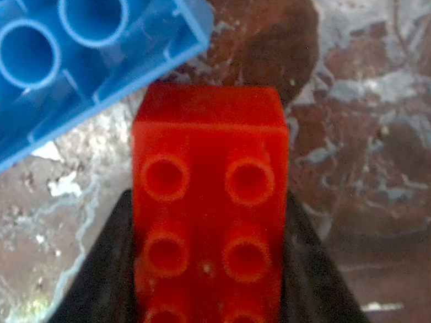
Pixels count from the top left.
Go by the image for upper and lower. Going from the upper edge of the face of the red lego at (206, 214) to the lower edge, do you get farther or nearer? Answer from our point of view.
Farther.
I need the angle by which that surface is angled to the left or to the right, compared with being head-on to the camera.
2 degrees to the left.
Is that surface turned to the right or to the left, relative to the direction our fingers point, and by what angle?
3 degrees to the left.
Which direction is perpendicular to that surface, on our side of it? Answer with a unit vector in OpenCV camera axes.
(-0.01, 0.46, -0.89)
